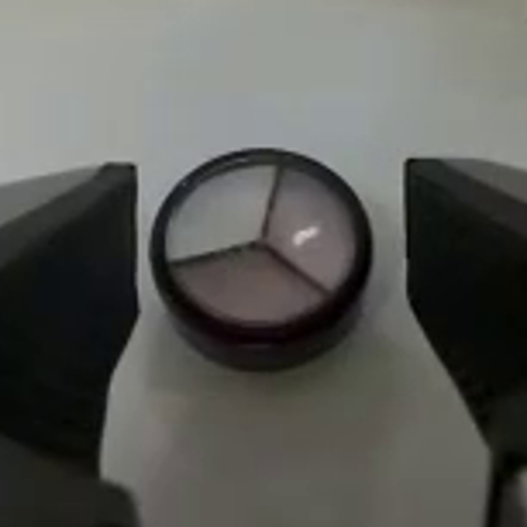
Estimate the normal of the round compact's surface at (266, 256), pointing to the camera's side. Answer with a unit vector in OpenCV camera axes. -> (-0.02, -0.43, -0.90)
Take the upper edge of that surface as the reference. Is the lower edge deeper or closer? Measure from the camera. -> Closer
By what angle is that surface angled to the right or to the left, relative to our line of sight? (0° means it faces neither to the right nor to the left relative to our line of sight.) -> To the left by 1°
